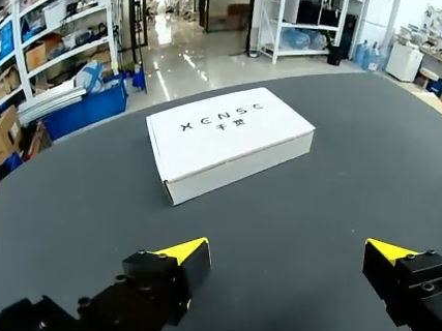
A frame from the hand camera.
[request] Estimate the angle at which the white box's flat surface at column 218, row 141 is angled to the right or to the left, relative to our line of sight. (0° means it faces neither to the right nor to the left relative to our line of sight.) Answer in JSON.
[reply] {"direction": "left", "degrees": 5}
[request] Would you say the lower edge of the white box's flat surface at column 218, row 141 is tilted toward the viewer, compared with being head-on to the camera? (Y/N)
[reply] Y
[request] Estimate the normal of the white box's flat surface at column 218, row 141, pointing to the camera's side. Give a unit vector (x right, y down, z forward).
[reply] [-0.06, -0.69, -0.72]
